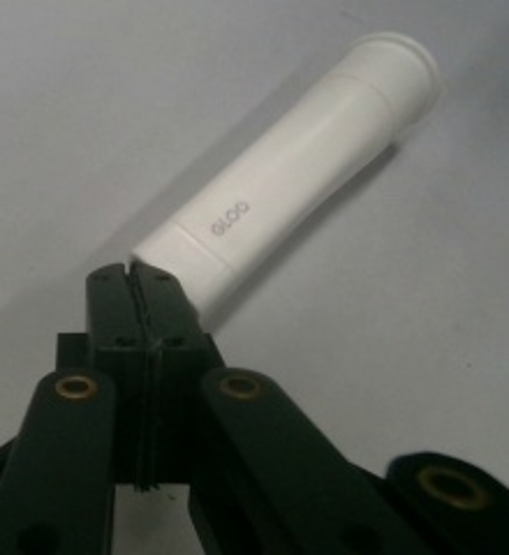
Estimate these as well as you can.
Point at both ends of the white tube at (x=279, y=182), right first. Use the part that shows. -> (x=423, y=48) and (x=165, y=288)
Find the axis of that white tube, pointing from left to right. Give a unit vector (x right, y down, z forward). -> x=0.64, y=-0.65, z=0.41
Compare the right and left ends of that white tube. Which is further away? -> The right end.
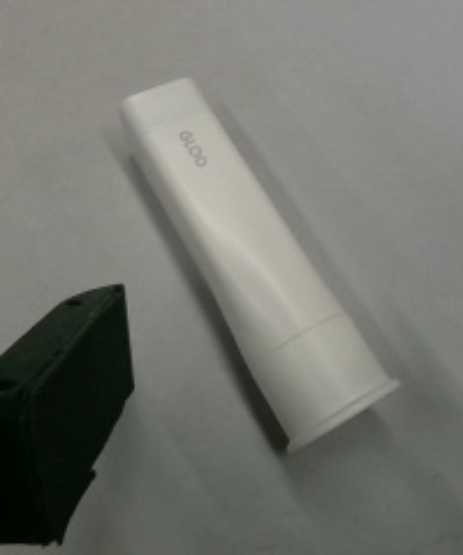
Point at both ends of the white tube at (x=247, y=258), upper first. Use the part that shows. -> (x=147, y=86) and (x=342, y=422)
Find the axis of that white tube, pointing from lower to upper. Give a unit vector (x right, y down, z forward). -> x=-0.46, y=-0.83, z=0.33
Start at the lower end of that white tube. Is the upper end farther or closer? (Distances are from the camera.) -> Farther.
